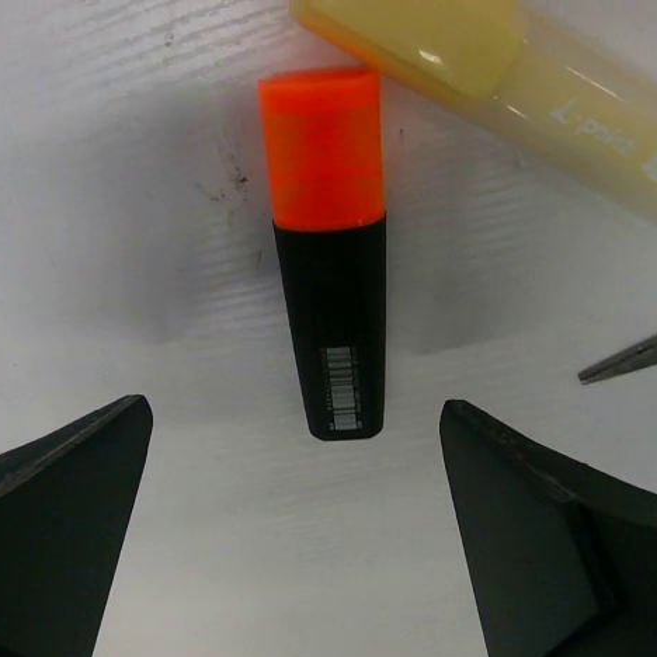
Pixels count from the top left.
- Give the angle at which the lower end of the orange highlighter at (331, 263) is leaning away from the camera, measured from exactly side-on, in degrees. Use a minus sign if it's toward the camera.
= 32
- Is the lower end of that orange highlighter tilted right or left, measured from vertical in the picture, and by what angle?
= 4 degrees right
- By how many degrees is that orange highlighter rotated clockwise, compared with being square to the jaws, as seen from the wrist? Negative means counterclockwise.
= -5
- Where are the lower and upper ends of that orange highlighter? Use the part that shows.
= (344, 440) and (318, 70)
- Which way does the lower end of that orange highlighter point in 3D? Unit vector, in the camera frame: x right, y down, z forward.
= [0.07, 0.82, 0.57]
